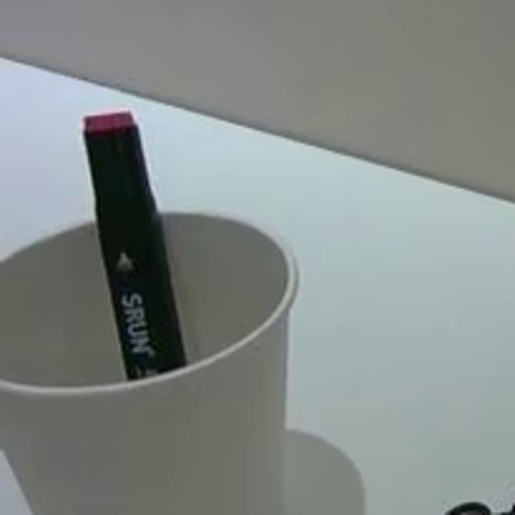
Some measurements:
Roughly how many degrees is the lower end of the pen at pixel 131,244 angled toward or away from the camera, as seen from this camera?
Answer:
1° away
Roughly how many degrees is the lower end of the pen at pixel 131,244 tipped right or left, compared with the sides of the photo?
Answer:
11° right
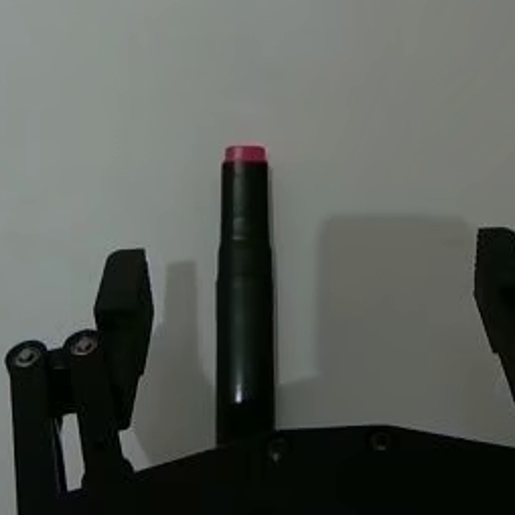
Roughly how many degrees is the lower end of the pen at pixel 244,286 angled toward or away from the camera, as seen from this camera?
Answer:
5° toward
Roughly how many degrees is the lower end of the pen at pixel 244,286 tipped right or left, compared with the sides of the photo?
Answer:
1° left
